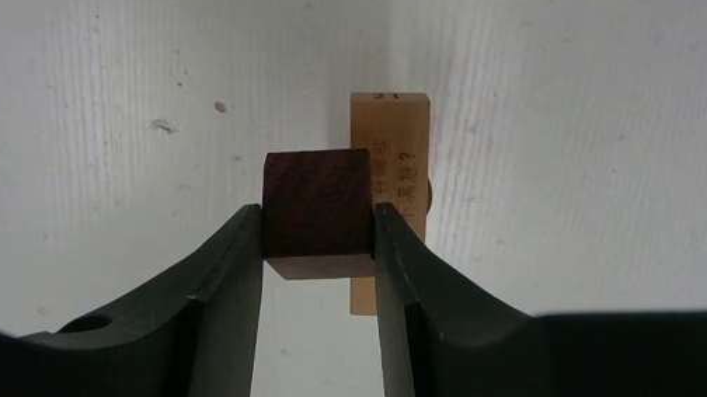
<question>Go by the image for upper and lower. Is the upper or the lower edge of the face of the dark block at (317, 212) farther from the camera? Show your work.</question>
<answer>Normal (right, down, forward): x=-0.03, y=-0.22, z=-0.97
Result: The upper edge.</answer>
